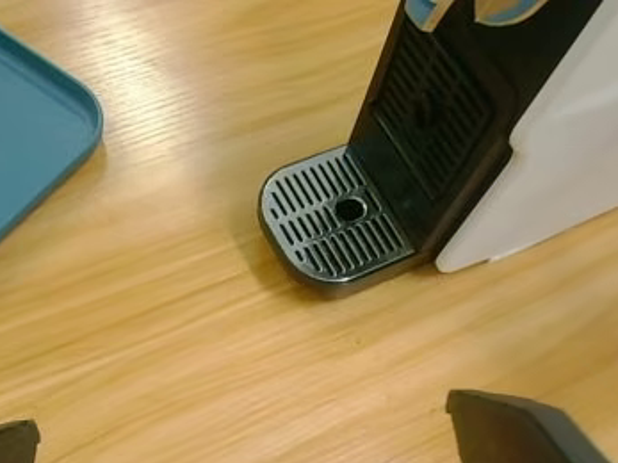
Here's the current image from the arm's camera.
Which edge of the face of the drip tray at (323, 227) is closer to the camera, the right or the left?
The left edge.
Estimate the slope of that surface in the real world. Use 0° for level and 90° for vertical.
1 degree.
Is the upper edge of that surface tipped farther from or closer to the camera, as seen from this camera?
Farther.
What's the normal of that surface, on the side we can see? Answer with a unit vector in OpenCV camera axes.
[0.23, -0.58, -0.78]
